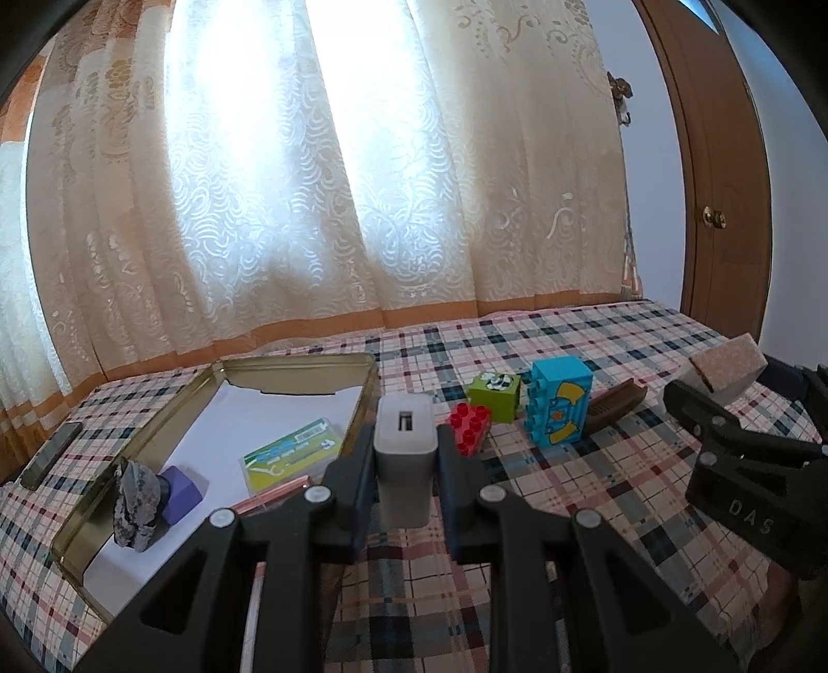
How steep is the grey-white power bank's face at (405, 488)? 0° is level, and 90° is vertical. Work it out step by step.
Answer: Normal (right, down, forward): (0.05, 0.43, -0.90)
Up: (-0.10, -0.92, -0.39)
Result: 87 degrees
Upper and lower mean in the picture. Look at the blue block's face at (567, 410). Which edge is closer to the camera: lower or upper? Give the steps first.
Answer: Normal (right, down, forward): (0.01, 0.38, -0.93)
Result: Upper
